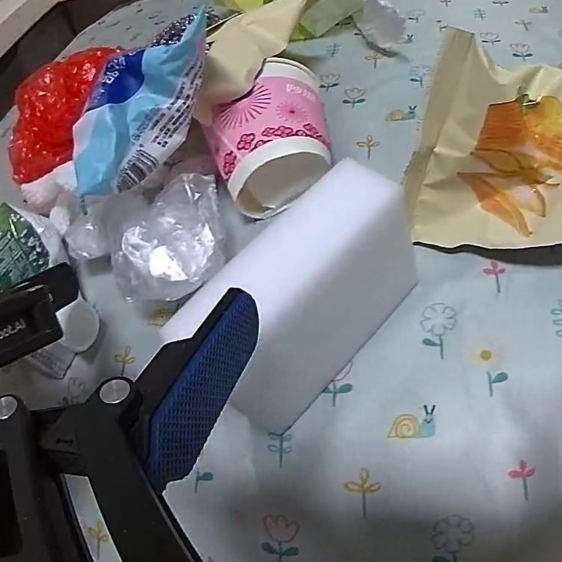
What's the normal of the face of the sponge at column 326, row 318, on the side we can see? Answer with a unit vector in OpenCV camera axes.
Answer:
(0.63, 0.51, -0.59)
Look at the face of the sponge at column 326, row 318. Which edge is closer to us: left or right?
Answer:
Left
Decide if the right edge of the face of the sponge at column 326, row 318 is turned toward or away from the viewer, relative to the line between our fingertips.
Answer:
Away
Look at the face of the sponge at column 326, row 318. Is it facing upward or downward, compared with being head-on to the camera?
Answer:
Down
